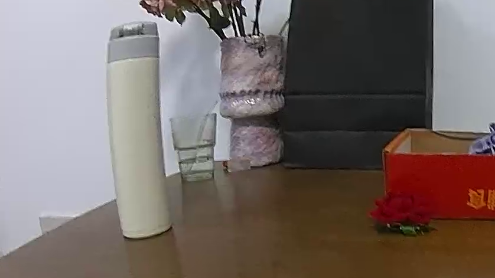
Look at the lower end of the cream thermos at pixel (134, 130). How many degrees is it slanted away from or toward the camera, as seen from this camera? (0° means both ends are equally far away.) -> 5 degrees away from the camera.
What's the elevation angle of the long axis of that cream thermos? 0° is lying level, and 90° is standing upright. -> 89 degrees.
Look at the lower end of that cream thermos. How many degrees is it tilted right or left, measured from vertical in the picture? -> 4 degrees right.
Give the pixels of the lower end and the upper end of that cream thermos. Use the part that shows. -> (148, 238) and (132, 22)
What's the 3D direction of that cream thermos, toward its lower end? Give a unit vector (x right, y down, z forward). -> [0.07, 0.99, 0.13]
